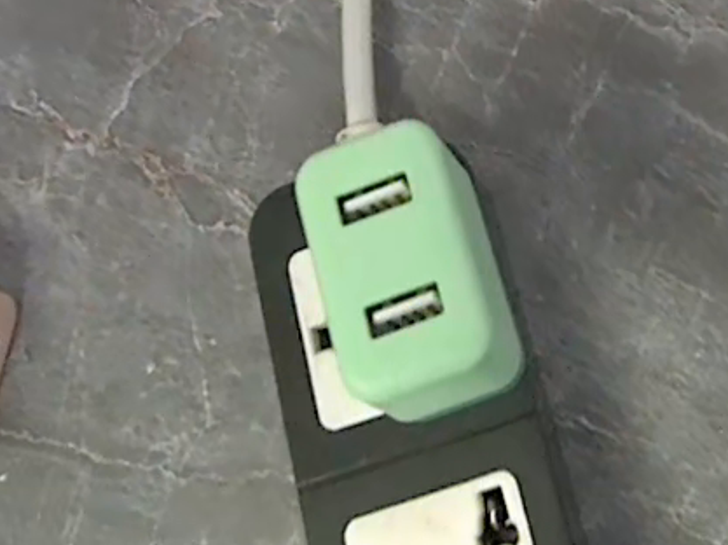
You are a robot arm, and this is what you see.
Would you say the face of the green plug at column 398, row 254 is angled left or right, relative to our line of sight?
left
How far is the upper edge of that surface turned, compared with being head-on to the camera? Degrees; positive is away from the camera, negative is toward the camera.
11
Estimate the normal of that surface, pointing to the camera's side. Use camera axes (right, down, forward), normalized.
(-0.23, -0.17, -0.96)
